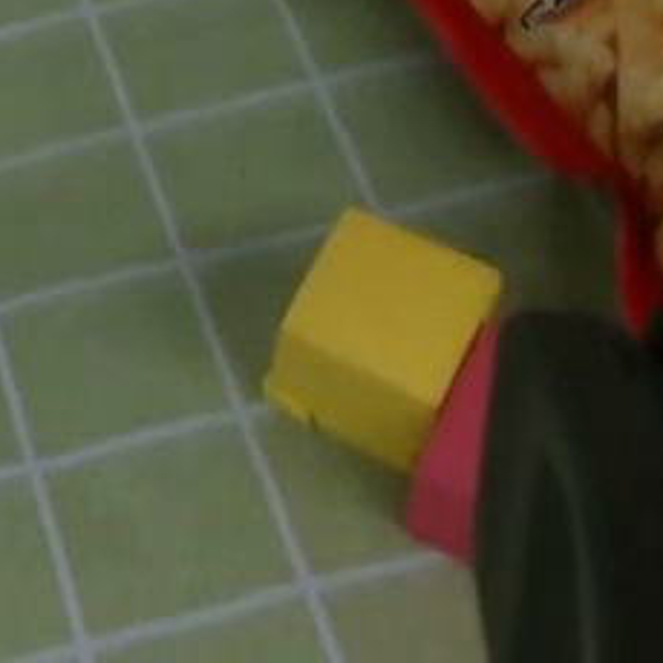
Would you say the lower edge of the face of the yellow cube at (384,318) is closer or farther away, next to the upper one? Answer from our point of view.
Closer
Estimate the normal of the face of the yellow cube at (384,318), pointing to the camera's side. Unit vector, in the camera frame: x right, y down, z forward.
(0.06, -0.46, -0.89)
